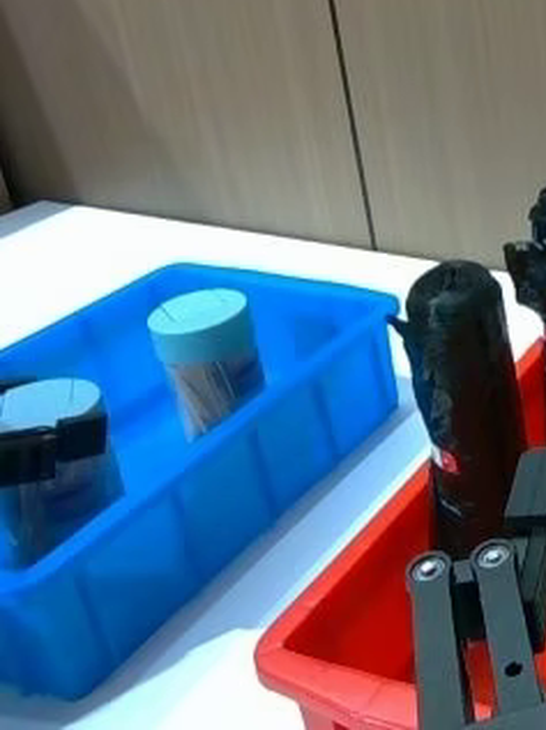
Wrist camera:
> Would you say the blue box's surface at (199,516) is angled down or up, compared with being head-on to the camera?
down
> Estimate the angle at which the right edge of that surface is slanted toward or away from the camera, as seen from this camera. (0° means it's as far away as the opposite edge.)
away from the camera by 51°
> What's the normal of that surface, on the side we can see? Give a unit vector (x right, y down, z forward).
x=0.76, y=0.26, z=-0.60
